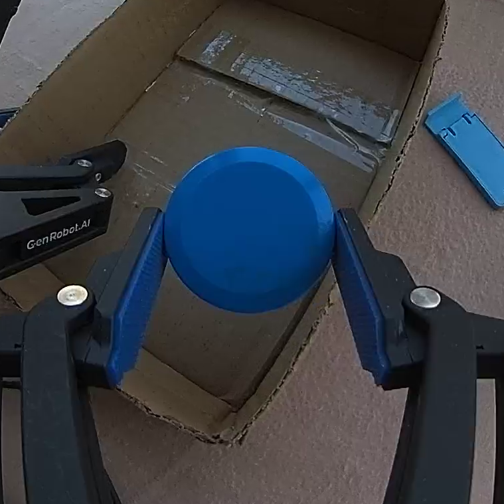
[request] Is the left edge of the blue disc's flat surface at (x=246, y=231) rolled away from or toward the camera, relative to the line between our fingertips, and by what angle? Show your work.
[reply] Normal (right, down, forward): [0.00, 0.01, -1.00]
Line between the fingertips: [1.00, 0.00, 0.01]
Result: 1° away
